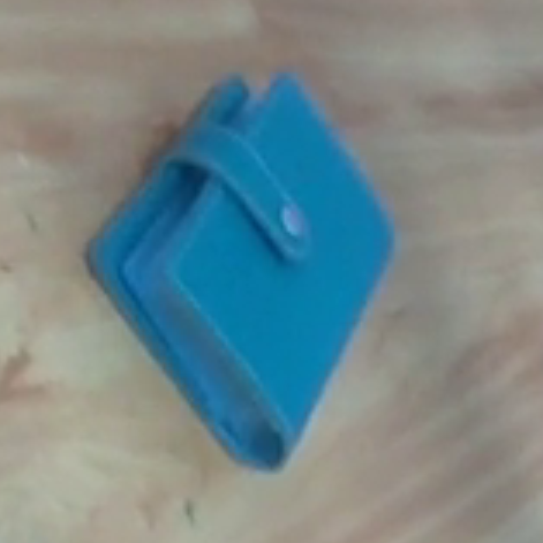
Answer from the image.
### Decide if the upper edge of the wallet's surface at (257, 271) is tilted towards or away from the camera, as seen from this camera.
Away from the camera.

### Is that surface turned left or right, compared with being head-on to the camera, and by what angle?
Right by 53 deg.

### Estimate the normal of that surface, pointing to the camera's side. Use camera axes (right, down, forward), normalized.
x=0.76, y=-0.29, z=-0.57

